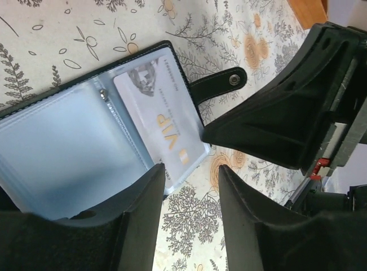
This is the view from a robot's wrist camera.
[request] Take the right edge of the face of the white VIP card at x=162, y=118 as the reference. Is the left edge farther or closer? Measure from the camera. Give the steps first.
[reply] Normal (right, down, forward): x=0.71, y=-0.08, z=-0.70
Result: closer
